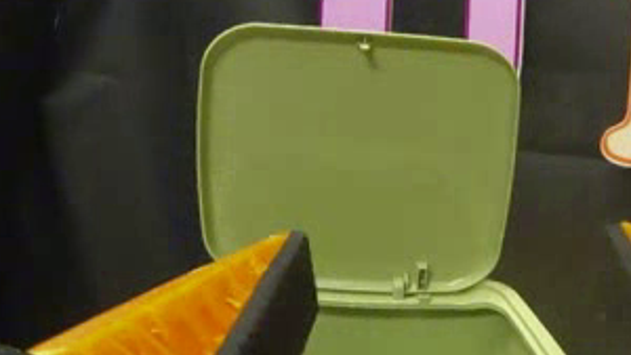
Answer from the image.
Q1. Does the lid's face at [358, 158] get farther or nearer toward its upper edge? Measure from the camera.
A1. nearer

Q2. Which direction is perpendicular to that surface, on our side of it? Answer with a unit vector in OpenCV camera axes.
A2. (0.01, 0.38, -0.93)

